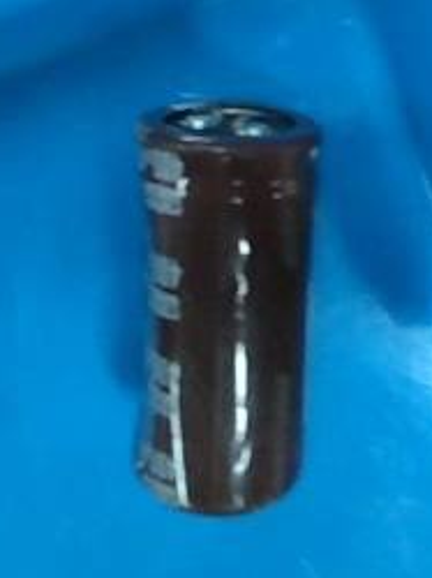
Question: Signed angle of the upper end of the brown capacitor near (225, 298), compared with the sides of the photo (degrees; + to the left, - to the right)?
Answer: -3

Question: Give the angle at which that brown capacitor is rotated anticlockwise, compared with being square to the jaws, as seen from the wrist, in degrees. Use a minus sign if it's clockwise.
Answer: -4

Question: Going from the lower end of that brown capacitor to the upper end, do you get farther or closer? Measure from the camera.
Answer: Closer.

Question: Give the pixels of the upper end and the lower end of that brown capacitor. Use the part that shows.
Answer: (234, 103) and (215, 512)

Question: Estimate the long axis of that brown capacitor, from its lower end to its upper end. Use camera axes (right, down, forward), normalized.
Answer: x=0.03, y=-0.91, z=-0.41

